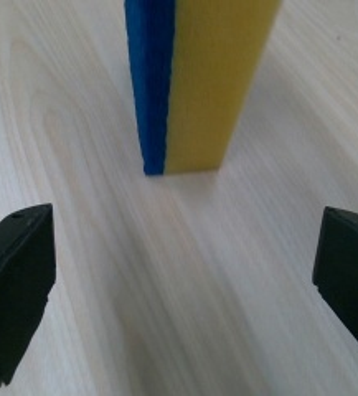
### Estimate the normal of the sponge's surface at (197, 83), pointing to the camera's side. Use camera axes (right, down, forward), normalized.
x=0.09, y=0.90, z=-0.42

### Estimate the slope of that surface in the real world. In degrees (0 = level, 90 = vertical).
85°

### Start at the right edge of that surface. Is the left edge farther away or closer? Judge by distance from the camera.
Closer

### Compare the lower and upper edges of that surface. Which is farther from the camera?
The lower edge

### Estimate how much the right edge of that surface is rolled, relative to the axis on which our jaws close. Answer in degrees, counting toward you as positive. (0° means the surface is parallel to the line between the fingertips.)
-3

